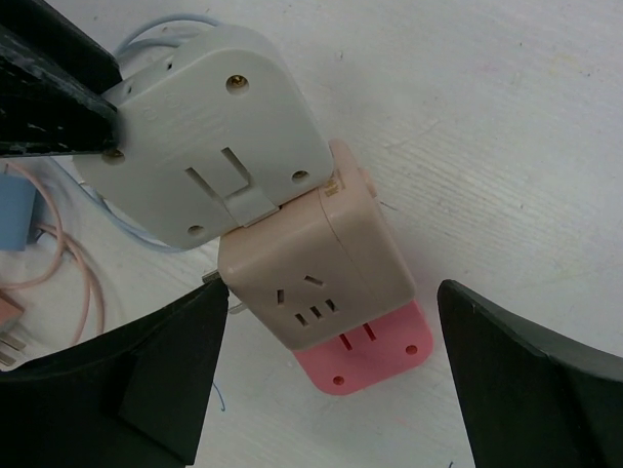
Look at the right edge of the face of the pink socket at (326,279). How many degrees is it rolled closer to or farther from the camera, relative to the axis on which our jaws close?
7 degrees farther
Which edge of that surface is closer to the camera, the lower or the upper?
upper
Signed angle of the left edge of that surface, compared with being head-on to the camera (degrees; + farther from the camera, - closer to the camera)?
-7
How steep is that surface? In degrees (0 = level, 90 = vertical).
32 degrees
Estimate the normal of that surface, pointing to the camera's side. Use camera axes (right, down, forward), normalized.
(0.06, 0.52, -0.85)
